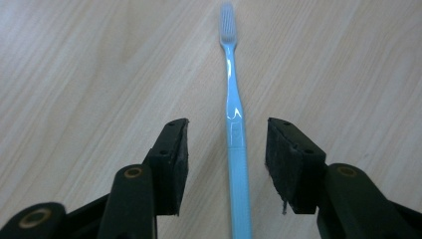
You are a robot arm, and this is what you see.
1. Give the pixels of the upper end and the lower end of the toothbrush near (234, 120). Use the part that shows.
(226, 3) and (242, 238)
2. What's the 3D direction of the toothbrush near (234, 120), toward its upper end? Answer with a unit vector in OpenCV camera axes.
x=-0.05, y=-0.99, z=0.14
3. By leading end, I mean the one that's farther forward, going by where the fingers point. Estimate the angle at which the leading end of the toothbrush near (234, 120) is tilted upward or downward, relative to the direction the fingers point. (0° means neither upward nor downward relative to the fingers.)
64° up
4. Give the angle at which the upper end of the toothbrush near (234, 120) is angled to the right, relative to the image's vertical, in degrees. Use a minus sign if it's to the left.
-4
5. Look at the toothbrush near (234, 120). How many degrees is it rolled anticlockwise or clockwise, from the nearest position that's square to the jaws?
3° anticlockwise
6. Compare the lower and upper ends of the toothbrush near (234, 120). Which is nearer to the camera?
lower
